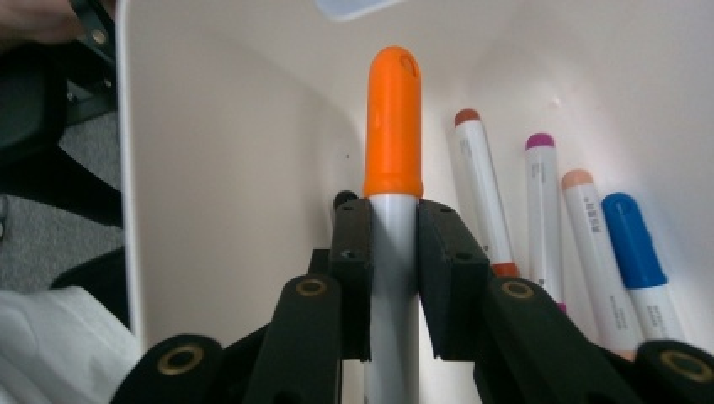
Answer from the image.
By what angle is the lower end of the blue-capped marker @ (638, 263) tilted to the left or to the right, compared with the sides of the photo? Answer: Right by 20 degrees
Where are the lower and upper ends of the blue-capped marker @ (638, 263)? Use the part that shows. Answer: (667, 339) and (614, 194)
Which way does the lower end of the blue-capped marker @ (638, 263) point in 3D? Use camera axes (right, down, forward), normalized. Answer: [0.17, 0.95, -0.25]
